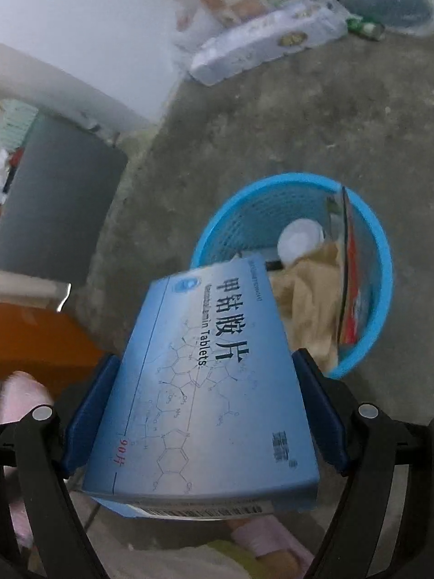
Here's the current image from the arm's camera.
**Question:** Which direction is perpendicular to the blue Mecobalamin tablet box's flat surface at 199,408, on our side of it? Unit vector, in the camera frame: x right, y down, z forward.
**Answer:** (-0.20, -0.83, -0.52)

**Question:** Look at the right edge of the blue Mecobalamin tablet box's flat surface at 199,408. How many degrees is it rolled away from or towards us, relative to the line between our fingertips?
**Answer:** towards by 13°

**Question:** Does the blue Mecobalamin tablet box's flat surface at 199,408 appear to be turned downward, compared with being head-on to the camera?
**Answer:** no

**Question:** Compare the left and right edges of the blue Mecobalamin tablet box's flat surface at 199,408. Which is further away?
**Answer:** left

